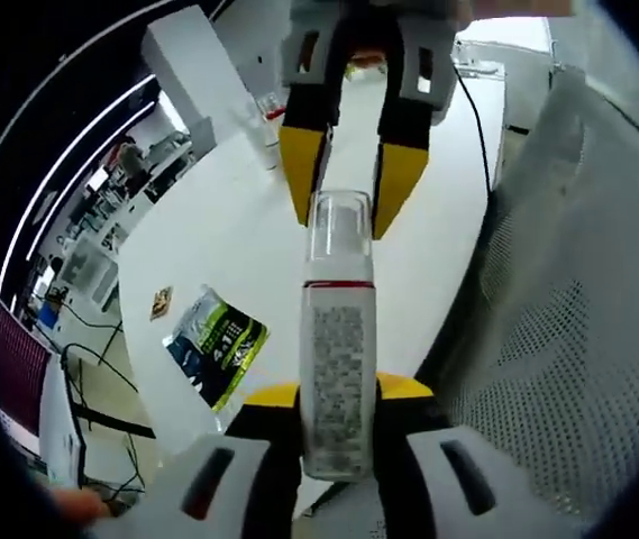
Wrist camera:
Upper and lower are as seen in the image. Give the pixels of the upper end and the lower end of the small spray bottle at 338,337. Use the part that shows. 341,191 and 333,481
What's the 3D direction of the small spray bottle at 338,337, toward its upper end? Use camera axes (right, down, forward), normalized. [0.05, -0.95, 0.30]
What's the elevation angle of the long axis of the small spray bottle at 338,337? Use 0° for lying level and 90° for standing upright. 17 degrees
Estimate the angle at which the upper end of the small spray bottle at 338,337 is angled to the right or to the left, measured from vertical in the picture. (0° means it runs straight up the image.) 2 degrees to the right
